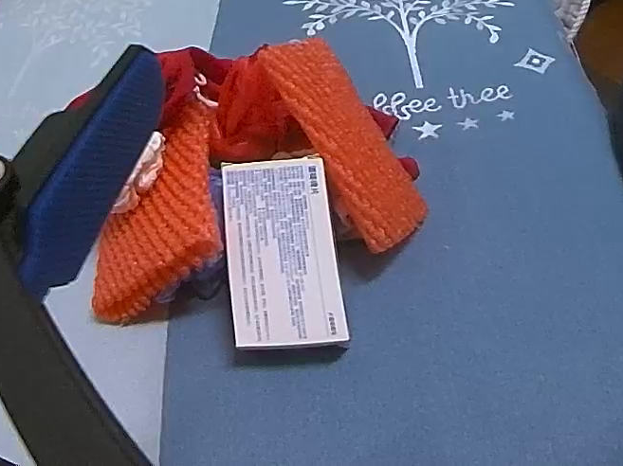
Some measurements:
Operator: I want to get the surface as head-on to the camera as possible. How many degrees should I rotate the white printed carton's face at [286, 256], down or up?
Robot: turn it down by 11 degrees
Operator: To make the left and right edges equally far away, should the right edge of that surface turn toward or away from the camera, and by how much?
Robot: turn it away from the camera by 10 degrees
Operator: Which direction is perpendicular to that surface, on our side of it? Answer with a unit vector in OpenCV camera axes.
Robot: [-0.13, -0.23, -0.97]
